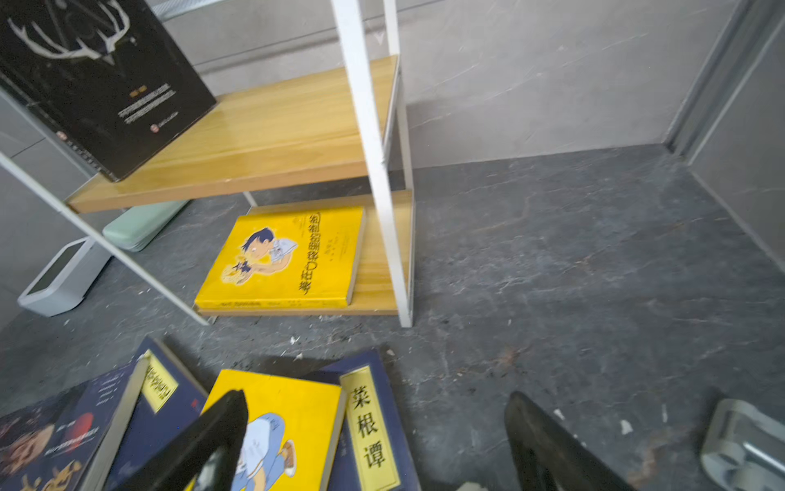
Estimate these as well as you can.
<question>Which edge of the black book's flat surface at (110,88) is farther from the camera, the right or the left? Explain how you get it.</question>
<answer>Normal (right, down, forward): x=0.91, y=-0.07, z=-0.40
Result: Right.</answer>
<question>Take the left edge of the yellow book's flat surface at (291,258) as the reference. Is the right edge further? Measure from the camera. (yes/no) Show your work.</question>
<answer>Normal (right, down, forward): x=-0.18, y=-0.63, z=-0.75
Result: No.</answer>
